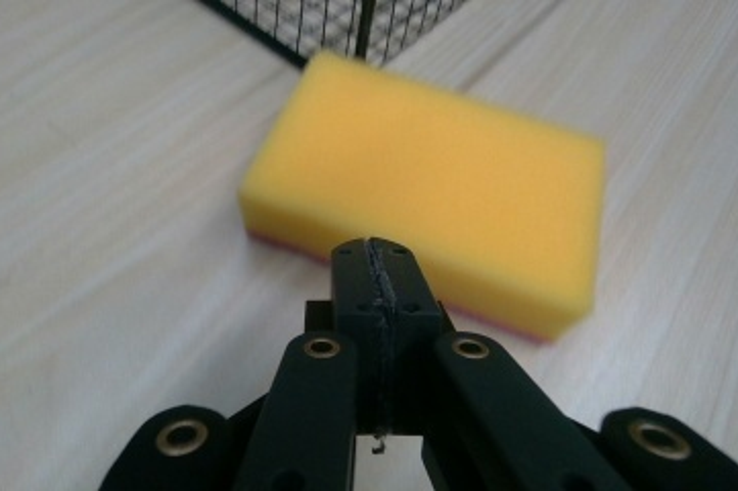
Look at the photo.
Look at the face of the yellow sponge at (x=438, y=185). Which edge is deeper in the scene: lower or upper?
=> upper
